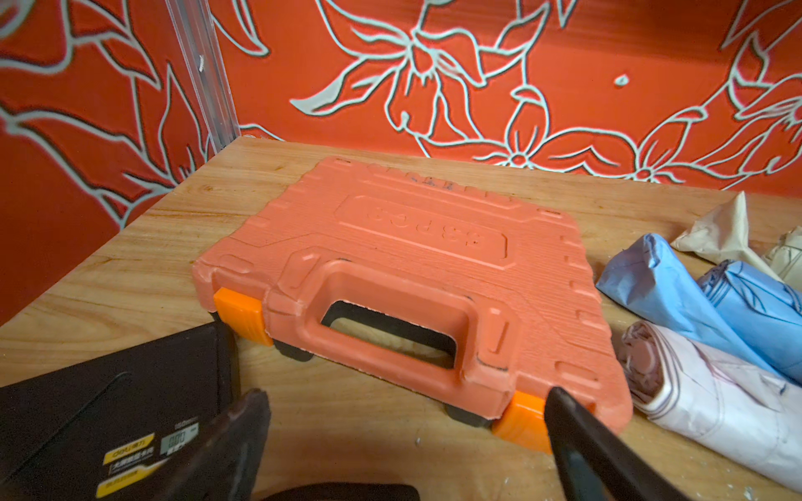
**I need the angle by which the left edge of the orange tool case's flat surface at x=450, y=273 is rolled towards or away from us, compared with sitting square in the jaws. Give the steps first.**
Normal (right, down, forward): x=0.08, y=-0.76, z=-0.65
Line between the fingertips: x=1.00, y=0.00, z=-0.02
Result: 6 deg towards us.

